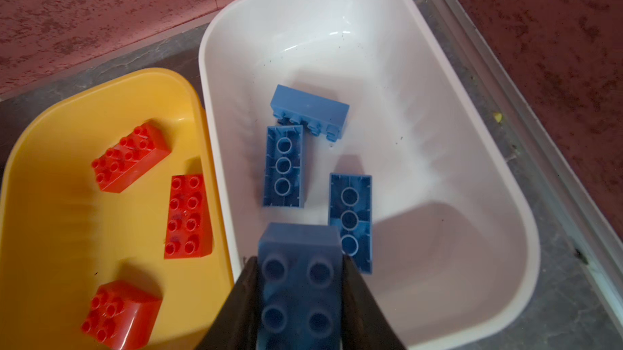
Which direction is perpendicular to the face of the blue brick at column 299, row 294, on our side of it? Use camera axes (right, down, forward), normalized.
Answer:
(0.01, -0.06, -1.00)
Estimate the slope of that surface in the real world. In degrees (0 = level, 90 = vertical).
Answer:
7°.
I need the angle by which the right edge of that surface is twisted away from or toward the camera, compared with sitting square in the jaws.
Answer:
Toward the camera by 4°.
